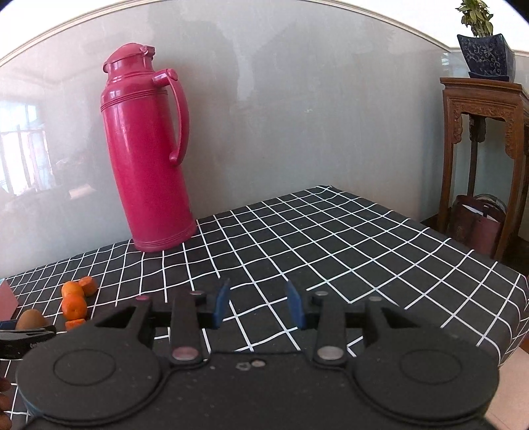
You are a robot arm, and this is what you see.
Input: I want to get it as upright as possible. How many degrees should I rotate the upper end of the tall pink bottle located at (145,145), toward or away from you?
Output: turn it toward me by 2 degrees
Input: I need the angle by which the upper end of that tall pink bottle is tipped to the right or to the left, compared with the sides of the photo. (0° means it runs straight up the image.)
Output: left by 8 degrees
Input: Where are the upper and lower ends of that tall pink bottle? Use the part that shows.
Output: (136,42) and (166,249)
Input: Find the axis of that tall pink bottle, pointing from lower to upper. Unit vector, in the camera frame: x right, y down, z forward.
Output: [-0.09, -0.94, -0.33]
